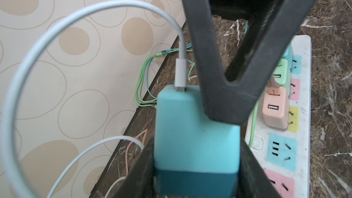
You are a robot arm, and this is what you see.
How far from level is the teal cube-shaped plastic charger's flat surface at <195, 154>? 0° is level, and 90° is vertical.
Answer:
48 degrees
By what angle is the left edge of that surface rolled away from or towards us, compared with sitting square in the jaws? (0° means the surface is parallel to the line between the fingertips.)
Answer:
3 degrees away from us
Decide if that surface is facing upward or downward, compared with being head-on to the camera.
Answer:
Downward
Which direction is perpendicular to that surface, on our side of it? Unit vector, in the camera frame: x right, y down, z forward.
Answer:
x=-0.15, y=0.23, z=-0.96
